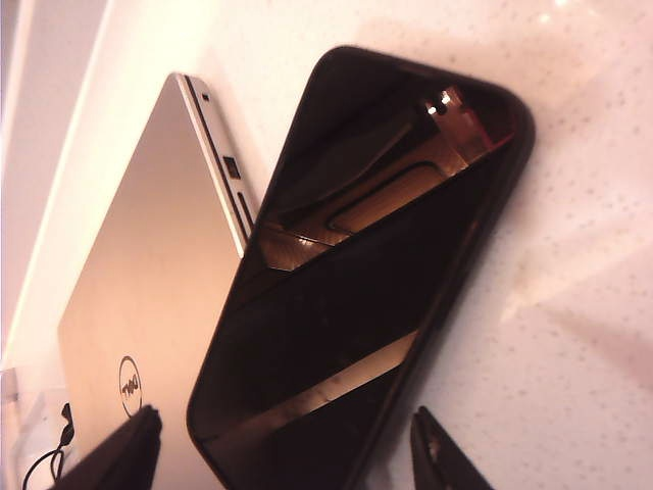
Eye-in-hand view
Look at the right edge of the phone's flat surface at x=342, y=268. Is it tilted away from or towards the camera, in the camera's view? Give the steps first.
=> Normal (right, down, forward): (-0.66, -0.05, -0.75)
Result: Towards
